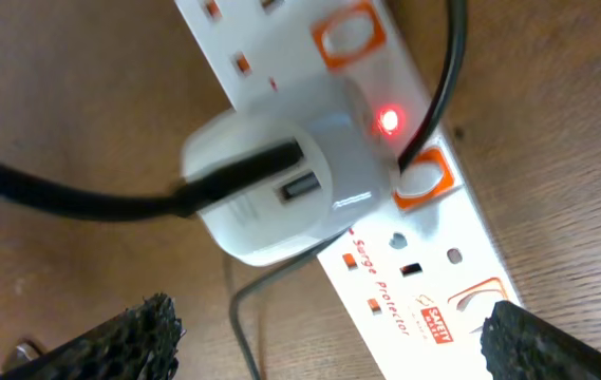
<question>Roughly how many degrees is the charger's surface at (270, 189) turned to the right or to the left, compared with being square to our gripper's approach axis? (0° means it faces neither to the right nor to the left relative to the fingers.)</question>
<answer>20° left</answer>
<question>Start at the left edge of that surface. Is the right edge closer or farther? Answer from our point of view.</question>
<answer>Closer</answer>
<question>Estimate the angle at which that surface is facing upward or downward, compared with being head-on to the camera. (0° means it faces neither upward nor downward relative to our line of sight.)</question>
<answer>22° down</answer>
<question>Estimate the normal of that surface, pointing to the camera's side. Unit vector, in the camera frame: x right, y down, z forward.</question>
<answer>[-0.43, 0.33, -0.84]</answer>
